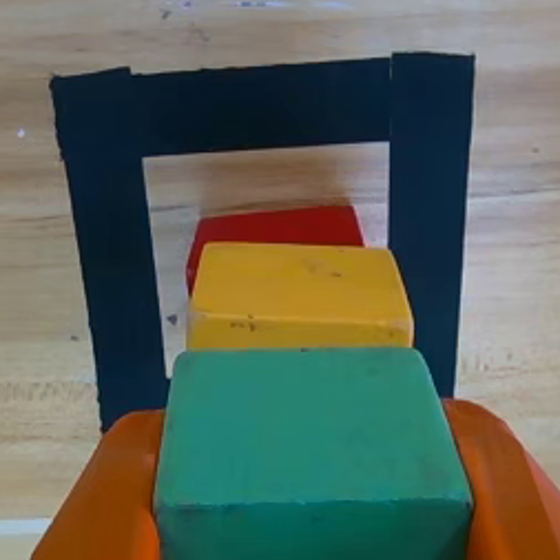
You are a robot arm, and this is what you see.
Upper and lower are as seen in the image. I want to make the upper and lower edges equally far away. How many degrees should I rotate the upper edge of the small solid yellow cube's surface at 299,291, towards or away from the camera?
Turn it 63° towards the camera
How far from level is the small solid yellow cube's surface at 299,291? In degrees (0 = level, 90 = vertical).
83°
